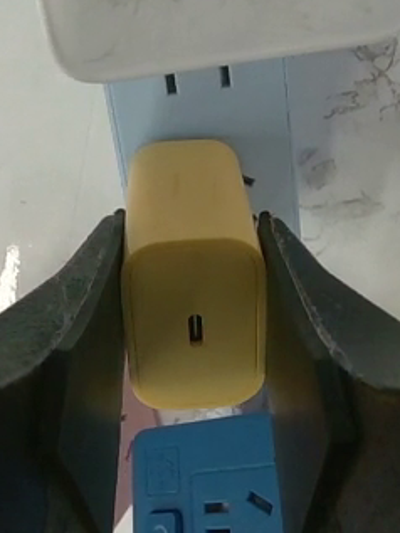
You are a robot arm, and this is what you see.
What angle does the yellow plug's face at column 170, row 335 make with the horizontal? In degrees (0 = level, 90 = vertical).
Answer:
26°
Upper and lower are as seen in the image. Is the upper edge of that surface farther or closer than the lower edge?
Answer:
closer
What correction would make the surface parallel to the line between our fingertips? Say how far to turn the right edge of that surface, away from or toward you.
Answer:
turn it 2° toward me
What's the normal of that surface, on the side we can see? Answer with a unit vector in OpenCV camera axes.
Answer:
[0.03, 0.48, -0.88]
